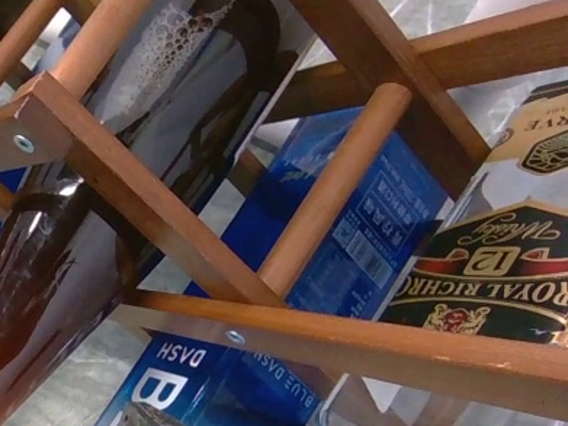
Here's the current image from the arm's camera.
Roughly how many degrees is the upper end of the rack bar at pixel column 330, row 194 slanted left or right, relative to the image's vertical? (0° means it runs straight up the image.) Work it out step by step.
Ends: upper column 400, row 85; lower column 268, row 288
Result: Right by 33 degrees

